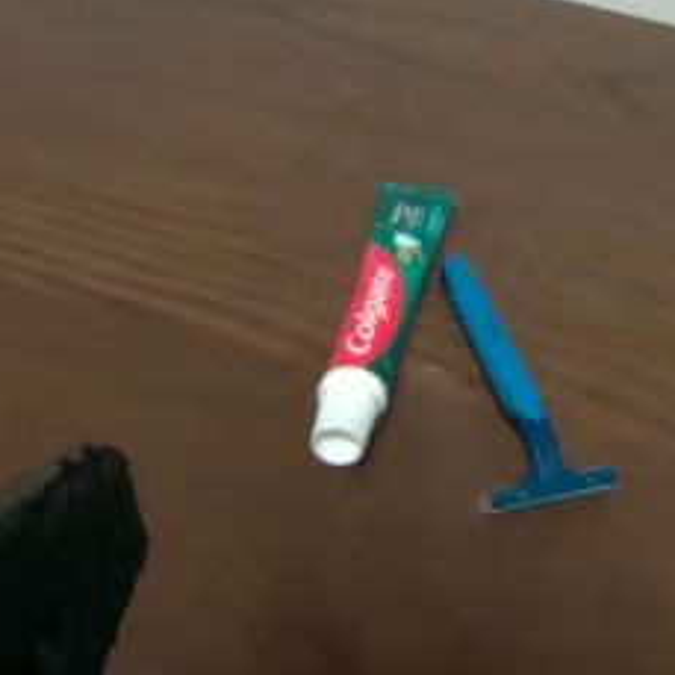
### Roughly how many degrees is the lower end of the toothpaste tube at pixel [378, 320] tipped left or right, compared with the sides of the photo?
19° left

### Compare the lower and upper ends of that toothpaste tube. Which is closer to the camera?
Lower

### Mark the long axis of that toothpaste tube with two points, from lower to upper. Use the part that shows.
[329, 464] and [425, 185]

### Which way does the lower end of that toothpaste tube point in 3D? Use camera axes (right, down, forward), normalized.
(-0.24, 0.65, -0.72)

